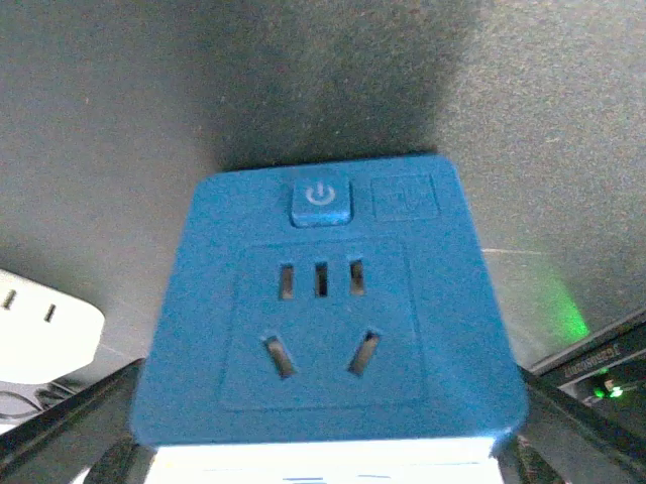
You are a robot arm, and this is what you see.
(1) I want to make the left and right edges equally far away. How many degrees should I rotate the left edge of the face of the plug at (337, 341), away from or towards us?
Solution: turn it towards us by 3 degrees
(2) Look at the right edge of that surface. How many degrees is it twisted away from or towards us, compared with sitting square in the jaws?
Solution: towards by 4 degrees
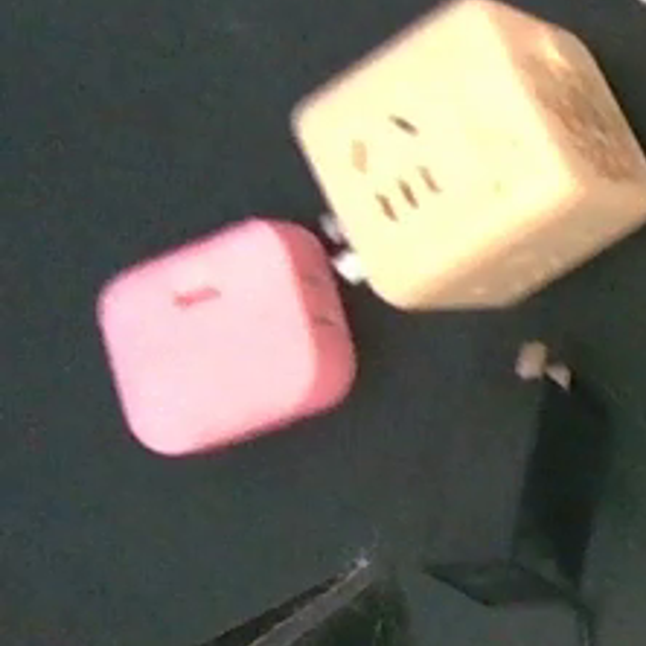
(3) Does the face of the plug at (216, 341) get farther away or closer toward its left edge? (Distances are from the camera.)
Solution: farther away
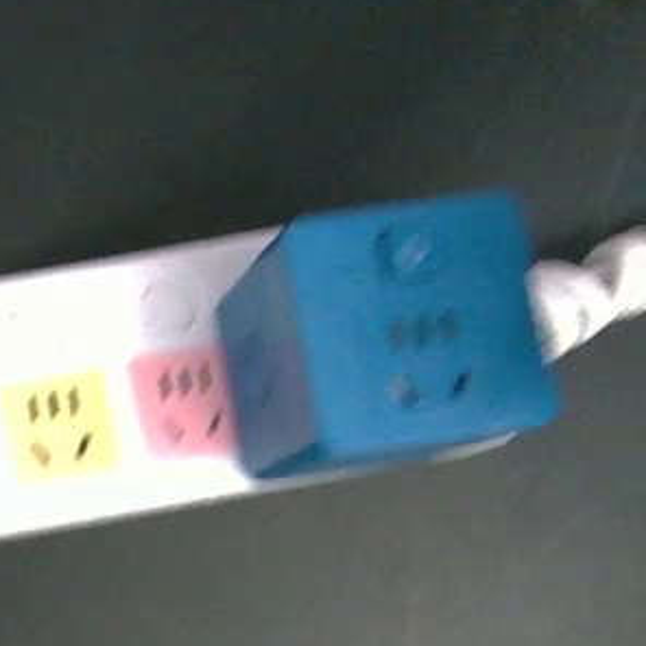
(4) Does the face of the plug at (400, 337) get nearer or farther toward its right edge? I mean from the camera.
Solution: farther
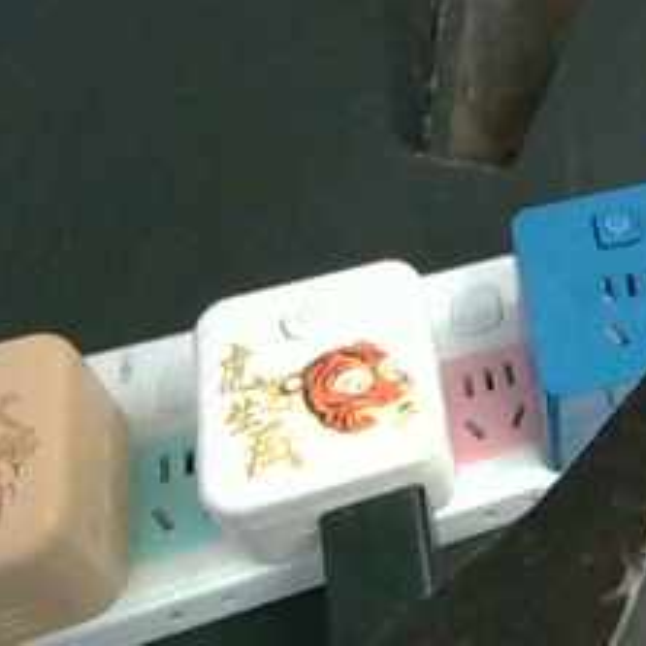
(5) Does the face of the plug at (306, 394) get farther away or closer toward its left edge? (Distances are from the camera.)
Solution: farther away
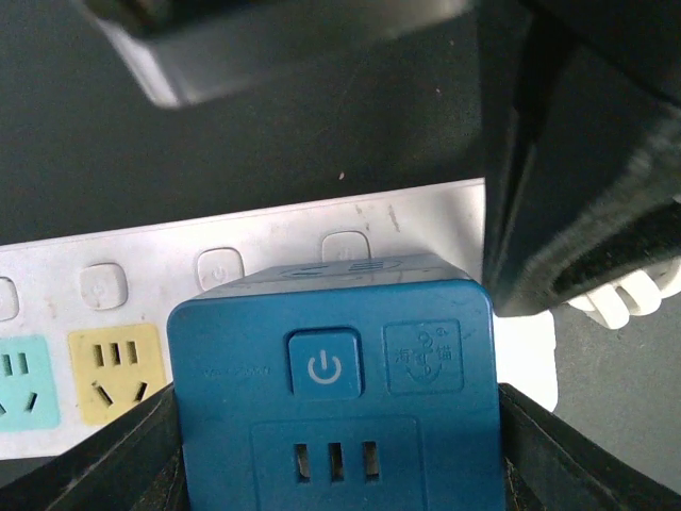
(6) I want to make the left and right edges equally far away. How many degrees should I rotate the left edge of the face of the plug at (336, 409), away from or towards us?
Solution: turn it towards us by 7 degrees
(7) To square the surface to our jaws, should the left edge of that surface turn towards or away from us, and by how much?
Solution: turn it towards us by 5 degrees
